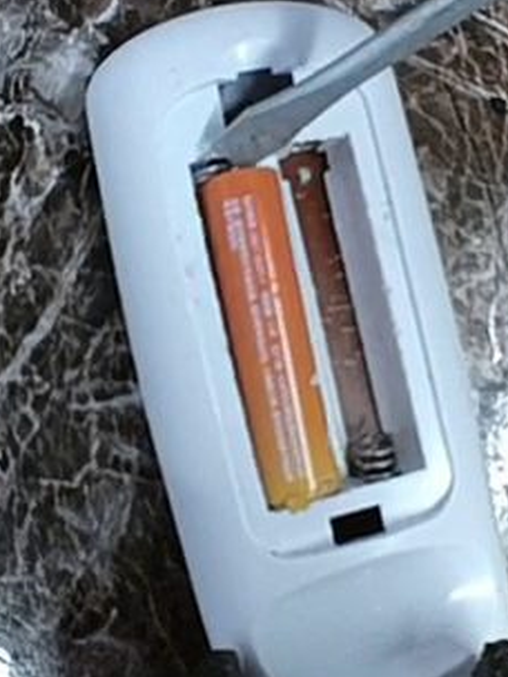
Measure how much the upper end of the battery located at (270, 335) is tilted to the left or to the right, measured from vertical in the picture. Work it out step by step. Ends: upper (237, 159); lower (306, 509)
Result: To the left by 11 degrees.
